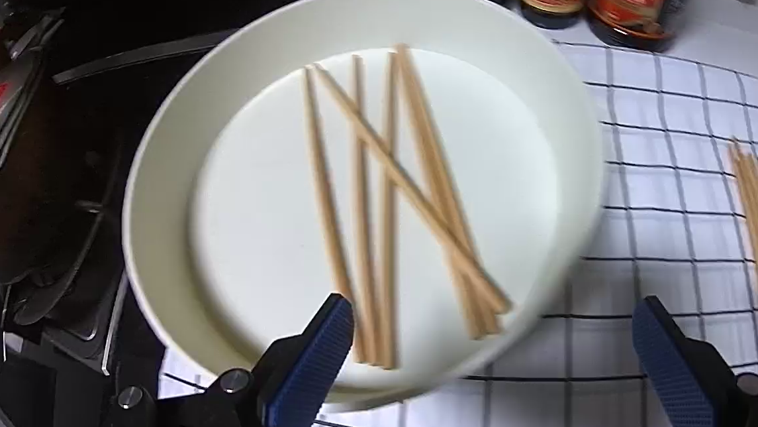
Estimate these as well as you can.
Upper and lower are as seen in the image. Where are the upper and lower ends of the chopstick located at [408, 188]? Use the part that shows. [315, 61] and [506, 311]
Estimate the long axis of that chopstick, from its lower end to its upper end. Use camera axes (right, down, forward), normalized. x=-0.49, y=-0.71, z=0.51
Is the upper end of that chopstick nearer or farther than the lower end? Farther
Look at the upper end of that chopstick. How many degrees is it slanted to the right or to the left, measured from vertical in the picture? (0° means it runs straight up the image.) 37° left
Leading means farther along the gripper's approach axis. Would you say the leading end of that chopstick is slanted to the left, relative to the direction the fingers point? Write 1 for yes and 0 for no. 1
